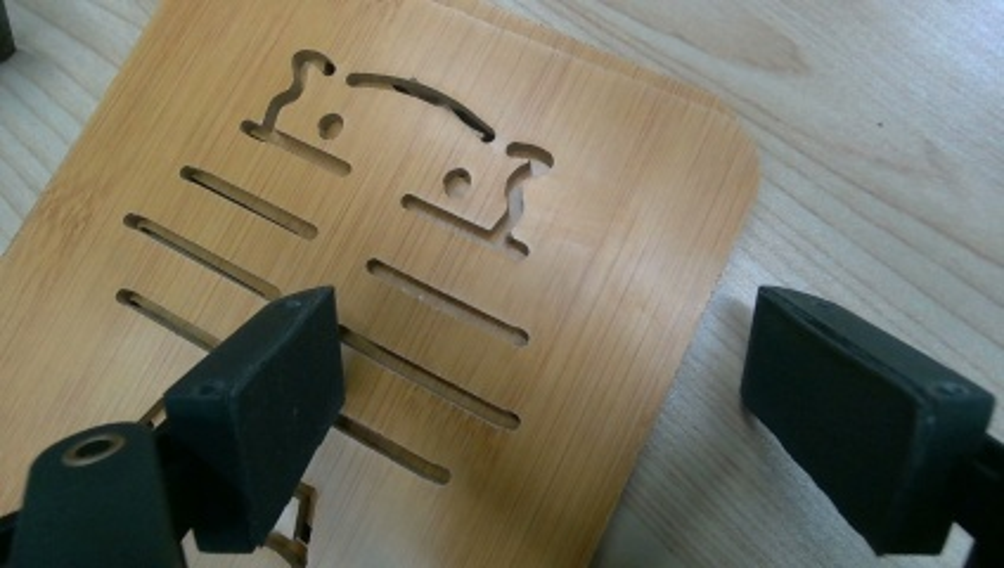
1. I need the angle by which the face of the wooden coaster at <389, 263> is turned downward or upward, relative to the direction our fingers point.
27° upward.
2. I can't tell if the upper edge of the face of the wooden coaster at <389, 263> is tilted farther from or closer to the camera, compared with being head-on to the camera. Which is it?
Farther from the camera.
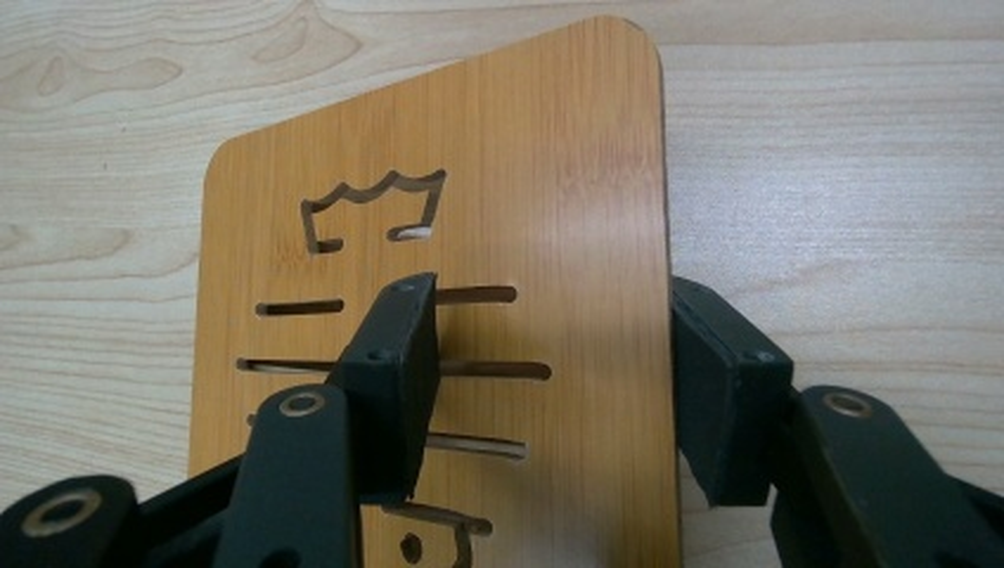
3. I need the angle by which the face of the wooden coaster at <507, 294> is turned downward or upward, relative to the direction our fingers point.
25° upward.
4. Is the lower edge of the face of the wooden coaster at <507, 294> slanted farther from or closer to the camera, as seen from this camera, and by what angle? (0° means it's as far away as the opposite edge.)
6° closer to the camera.
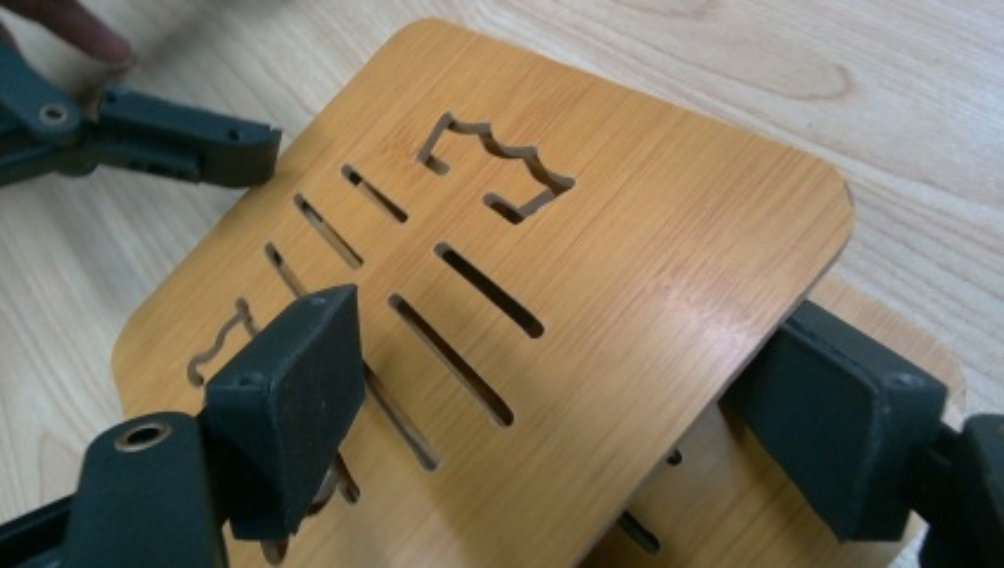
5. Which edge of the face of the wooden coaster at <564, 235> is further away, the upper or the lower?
The upper edge.
